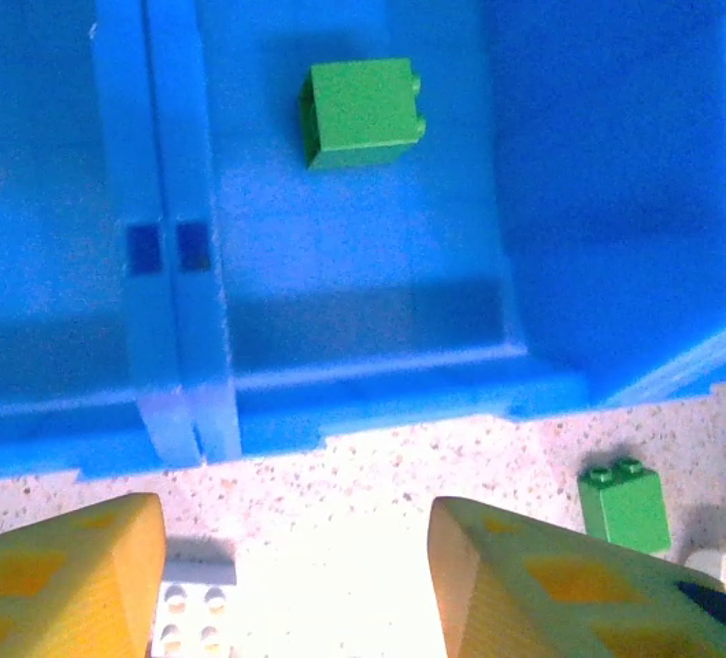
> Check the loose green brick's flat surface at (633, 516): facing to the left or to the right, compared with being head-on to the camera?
right
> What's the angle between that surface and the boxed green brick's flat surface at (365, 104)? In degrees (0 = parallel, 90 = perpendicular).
3 degrees
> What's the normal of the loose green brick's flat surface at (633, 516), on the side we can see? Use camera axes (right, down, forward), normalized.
[0.26, 0.04, -0.96]
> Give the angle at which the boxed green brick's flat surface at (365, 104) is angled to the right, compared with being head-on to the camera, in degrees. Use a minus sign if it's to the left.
15
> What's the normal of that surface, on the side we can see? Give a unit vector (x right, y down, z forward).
[0.25, 0.10, -0.96]
